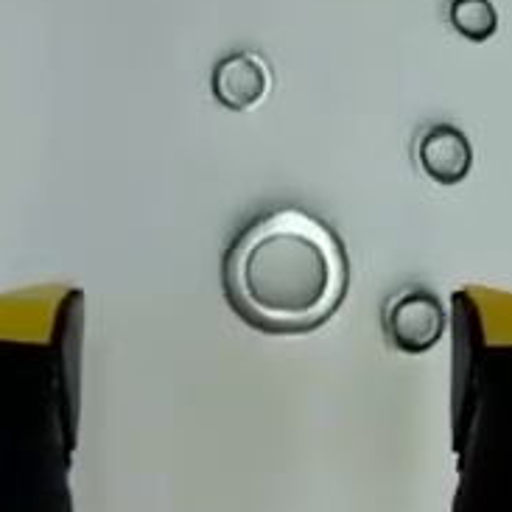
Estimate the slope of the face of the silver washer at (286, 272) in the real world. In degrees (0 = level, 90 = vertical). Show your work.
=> Normal (right, down, forward): (0.01, -0.08, -1.00)
Up: (0.01, -0.08, -1.00)
Result: 0 degrees
